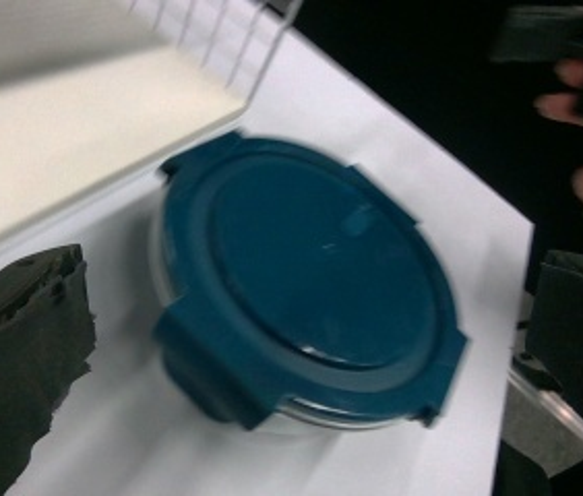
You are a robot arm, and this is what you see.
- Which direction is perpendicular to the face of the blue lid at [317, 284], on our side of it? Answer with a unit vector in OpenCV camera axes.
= [0.45, -0.59, -0.67]
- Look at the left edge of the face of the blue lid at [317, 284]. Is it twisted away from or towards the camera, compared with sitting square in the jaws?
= Towards the camera.
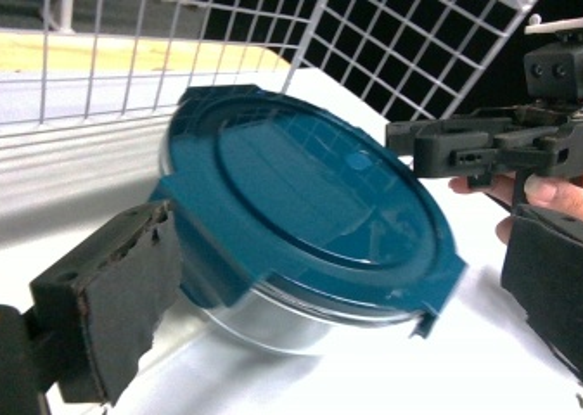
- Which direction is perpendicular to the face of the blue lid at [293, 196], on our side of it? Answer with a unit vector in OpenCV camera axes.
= [0.40, -0.69, -0.60]
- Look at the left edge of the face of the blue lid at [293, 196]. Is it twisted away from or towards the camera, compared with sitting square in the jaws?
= Towards the camera.
